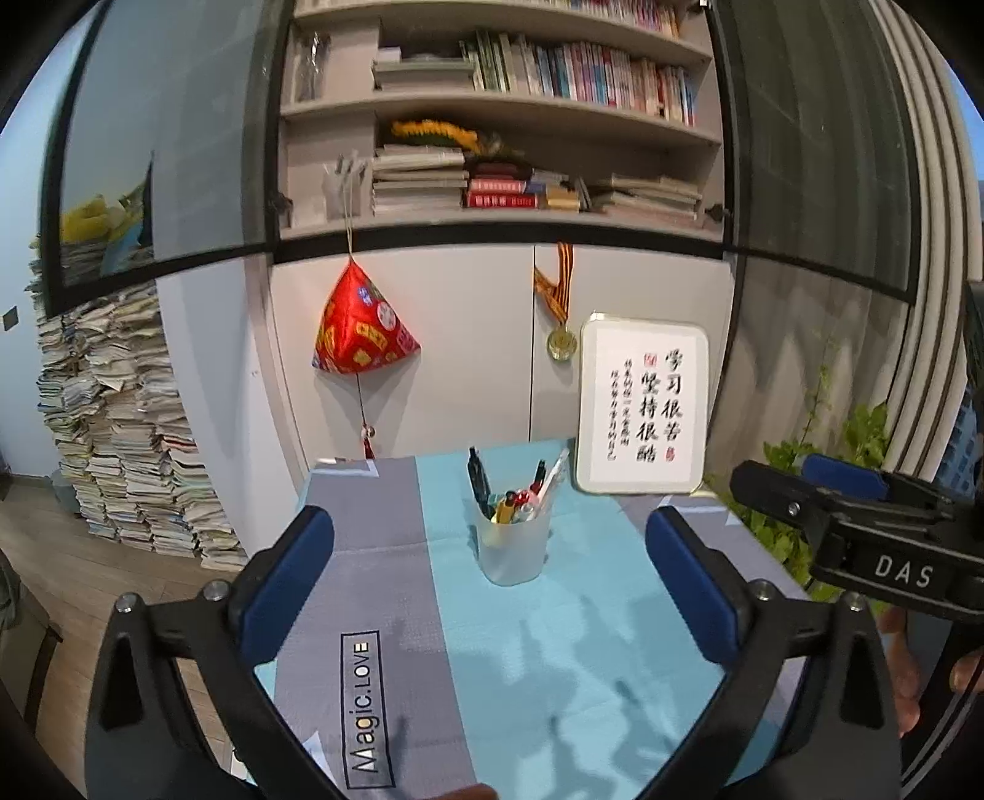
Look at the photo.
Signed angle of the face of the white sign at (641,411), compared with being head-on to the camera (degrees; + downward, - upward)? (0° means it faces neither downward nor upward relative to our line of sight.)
2
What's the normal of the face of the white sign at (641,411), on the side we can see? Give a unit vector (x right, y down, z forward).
[-0.11, 0.00, -0.99]
